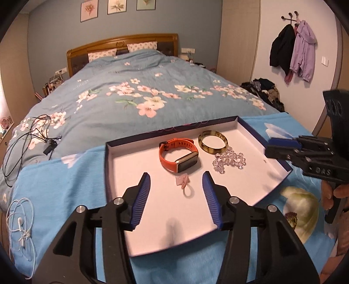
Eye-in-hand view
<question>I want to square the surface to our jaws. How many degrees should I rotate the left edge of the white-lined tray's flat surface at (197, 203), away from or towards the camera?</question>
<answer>turn it away from the camera by 2 deg</answer>
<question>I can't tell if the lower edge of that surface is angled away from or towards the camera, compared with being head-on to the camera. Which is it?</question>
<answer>towards the camera</answer>
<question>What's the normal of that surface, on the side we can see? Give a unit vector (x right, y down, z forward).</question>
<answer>(0.04, -0.73, -0.68)</answer>
